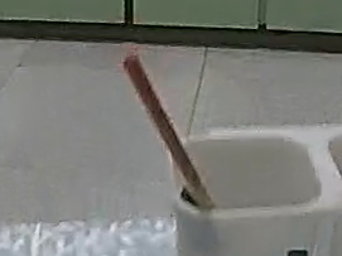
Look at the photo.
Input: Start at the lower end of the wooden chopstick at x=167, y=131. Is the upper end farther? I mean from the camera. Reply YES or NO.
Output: NO
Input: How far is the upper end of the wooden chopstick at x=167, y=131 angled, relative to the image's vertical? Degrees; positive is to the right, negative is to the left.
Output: -28
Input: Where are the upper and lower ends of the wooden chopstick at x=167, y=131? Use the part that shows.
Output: x=126, y=52 and x=209, y=210
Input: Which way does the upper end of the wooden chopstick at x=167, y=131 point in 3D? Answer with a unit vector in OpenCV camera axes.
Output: (-0.30, -0.58, -0.76)
